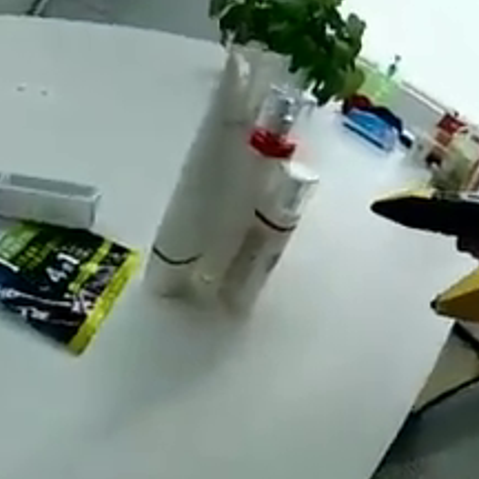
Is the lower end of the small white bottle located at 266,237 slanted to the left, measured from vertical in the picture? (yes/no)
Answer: yes
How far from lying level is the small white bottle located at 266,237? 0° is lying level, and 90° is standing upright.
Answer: 87°
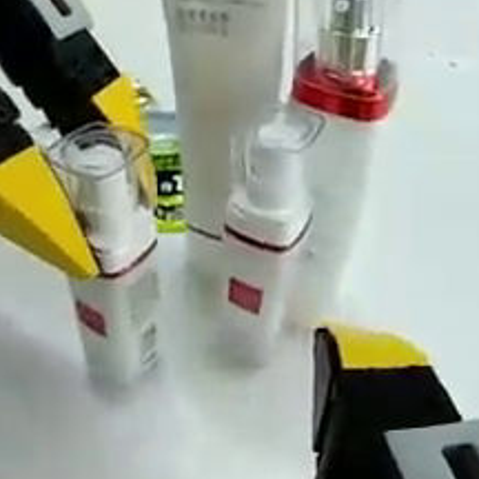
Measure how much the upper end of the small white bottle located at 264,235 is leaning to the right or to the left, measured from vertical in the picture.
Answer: right by 7°
